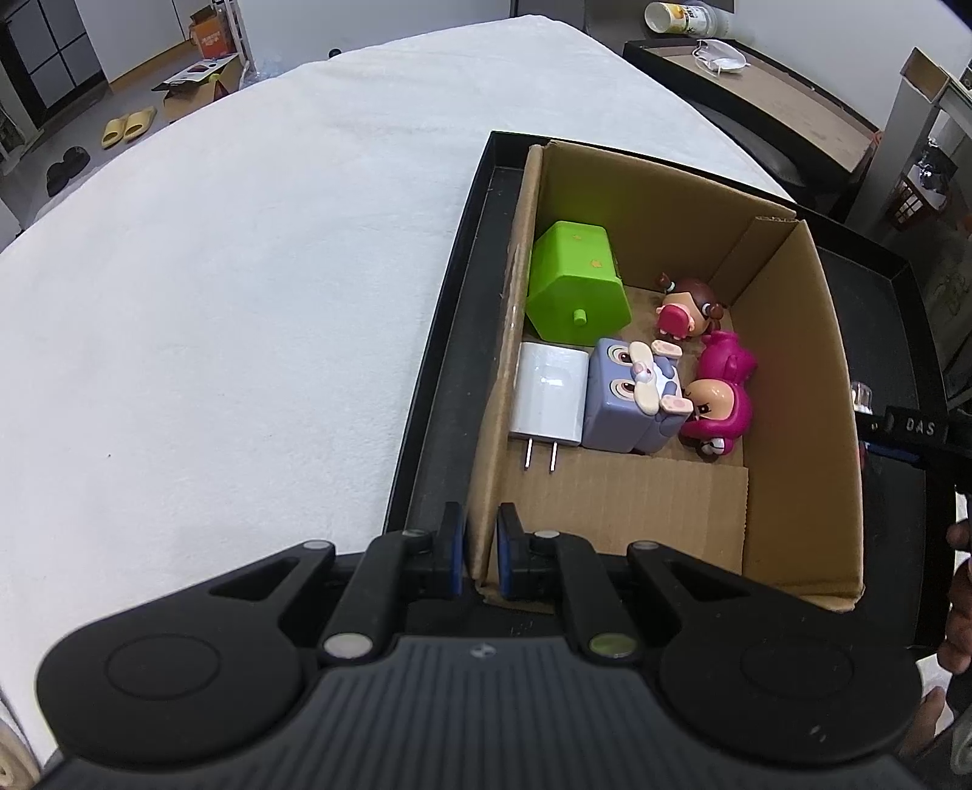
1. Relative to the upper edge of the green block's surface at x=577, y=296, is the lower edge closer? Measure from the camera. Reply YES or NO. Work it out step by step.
Normal (right, down, forward): [-0.05, 0.67, -0.74]
Result: NO
